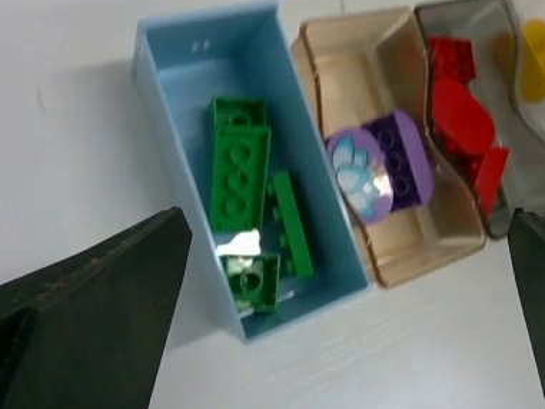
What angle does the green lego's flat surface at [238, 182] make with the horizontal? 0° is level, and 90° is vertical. 23°
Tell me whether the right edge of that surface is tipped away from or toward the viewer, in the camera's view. Away from the viewer
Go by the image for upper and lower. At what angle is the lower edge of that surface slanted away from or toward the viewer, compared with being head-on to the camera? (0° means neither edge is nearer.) 15° away from the viewer
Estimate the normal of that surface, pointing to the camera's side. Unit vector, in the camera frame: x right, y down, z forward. x=0.24, y=0.29, z=-0.93
